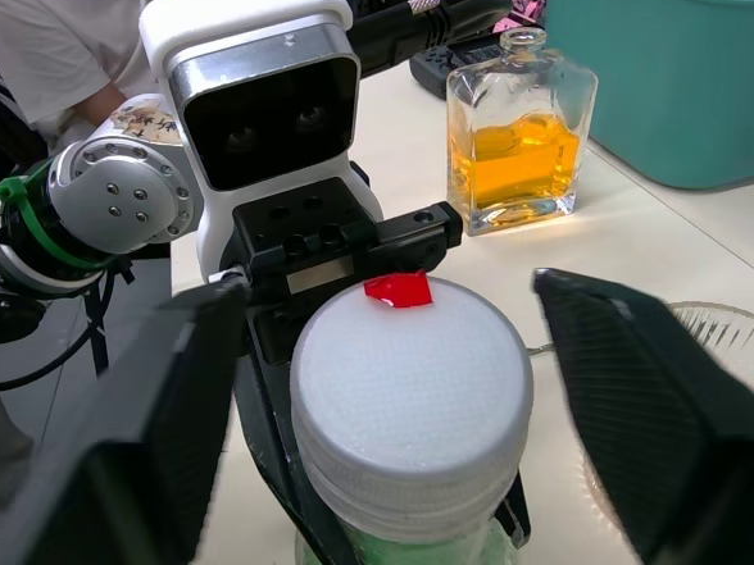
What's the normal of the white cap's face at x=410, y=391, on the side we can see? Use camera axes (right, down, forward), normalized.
[-0.02, -0.67, -0.74]
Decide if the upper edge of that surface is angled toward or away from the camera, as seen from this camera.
away
